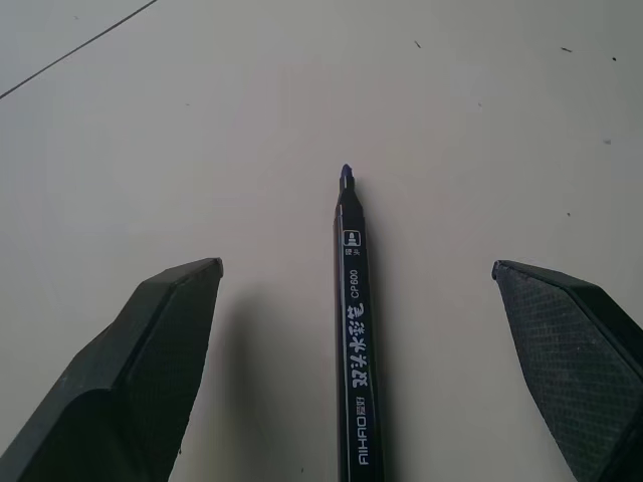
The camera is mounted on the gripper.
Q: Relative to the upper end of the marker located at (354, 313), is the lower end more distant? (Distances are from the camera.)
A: no
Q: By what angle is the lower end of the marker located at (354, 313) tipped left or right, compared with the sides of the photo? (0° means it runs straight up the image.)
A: 3 degrees right
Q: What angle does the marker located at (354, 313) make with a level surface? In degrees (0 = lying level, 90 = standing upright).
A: 0 degrees
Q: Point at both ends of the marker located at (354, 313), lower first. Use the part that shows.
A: (364, 481) and (345, 165)
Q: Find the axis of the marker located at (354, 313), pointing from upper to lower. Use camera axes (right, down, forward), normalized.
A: x=0.02, y=0.87, z=-0.49
